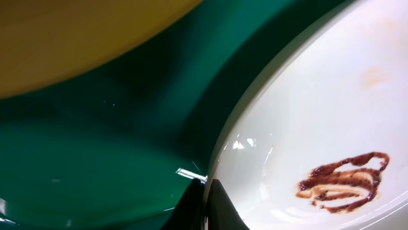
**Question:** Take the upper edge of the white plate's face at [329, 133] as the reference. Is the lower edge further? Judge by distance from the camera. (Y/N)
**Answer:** Y

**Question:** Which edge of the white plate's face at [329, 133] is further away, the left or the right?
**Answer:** Right.

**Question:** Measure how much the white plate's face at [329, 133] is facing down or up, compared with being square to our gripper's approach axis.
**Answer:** Down by 2°.

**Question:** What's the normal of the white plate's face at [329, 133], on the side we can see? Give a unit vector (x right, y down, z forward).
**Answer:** x=0.18, y=0.46, z=-0.87

